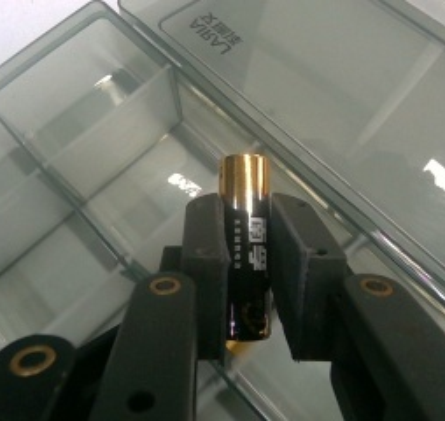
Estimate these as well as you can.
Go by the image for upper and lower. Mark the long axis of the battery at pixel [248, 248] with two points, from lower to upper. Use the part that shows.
[251, 346] and [245, 154]
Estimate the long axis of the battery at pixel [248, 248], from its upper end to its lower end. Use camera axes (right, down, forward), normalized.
(0.02, 0.97, -0.24)
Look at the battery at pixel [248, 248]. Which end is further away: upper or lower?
Upper.
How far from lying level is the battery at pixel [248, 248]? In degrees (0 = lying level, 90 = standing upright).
4 degrees.
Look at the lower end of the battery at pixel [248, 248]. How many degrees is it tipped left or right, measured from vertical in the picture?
2 degrees right.
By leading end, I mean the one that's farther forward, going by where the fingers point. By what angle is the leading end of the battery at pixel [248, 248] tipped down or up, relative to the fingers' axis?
58 degrees up.
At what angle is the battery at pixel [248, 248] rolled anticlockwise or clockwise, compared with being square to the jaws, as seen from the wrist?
1 degree anticlockwise.
